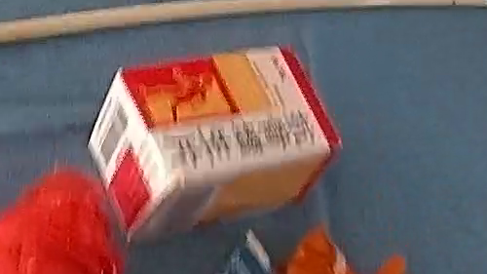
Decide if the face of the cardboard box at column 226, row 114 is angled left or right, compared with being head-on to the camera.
Right.
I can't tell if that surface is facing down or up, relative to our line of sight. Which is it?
Up.
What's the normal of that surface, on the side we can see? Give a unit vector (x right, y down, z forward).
(0.46, -0.51, -0.73)
